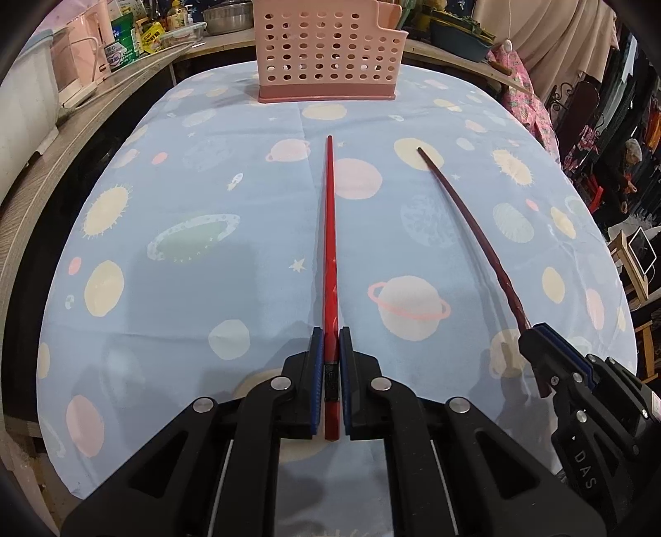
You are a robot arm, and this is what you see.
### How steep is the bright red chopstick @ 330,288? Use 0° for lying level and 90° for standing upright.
4 deg

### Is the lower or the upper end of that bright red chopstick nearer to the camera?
Lower

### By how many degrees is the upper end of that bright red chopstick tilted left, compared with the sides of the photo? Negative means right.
0

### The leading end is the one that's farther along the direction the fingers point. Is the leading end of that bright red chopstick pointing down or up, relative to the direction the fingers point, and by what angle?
43 deg up

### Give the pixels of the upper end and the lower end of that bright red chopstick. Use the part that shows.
329,135 and 331,440

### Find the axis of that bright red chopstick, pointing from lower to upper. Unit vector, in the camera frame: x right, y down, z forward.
[-0.01, -0.85, 0.53]

